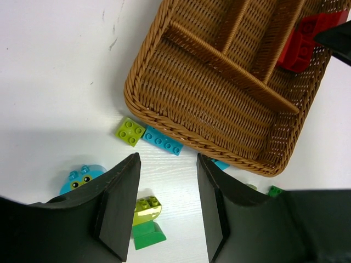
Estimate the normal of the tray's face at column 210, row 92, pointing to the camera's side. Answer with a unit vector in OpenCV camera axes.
x=0.36, y=0.10, z=-0.93
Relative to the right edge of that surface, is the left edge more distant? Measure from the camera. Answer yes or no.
no
